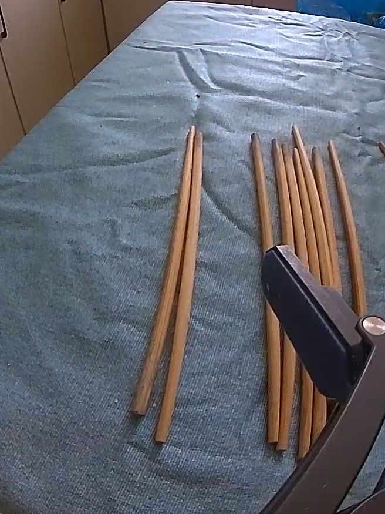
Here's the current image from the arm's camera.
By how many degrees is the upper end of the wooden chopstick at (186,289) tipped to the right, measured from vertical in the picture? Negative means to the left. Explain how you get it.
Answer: Ends: upper (199,131); lower (160,442)
Result: 7
